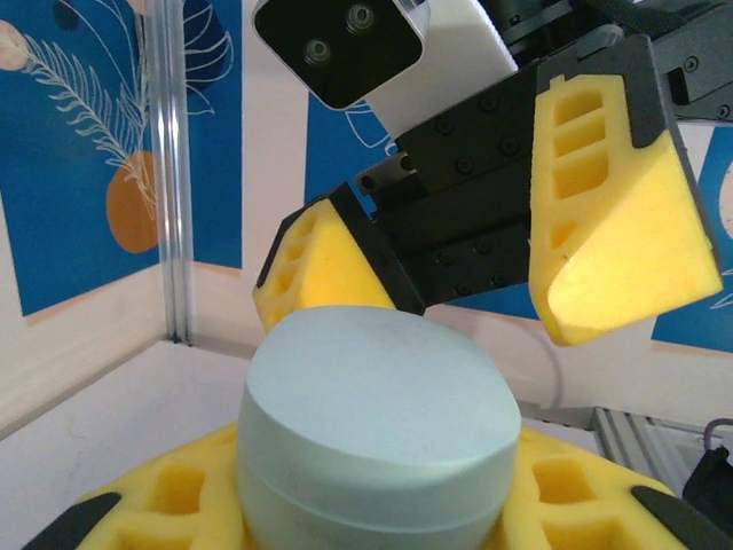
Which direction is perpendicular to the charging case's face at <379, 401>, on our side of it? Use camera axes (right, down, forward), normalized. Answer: [0.15, -0.93, -0.33]
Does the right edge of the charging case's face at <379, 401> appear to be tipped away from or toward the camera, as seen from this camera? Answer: away
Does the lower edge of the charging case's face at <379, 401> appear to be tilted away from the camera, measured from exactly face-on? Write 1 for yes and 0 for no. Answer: 0
